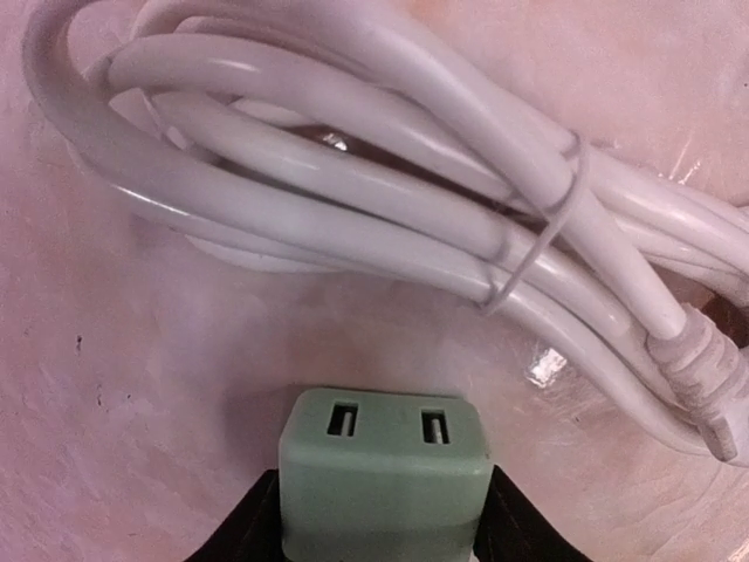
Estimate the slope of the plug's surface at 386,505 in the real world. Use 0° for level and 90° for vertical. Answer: 9°
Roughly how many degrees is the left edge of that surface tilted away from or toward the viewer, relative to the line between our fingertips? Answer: toward by 1°
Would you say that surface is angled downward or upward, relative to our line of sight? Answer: down
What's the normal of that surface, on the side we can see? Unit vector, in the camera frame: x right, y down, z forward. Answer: (0.00, 0.12, -0.99)
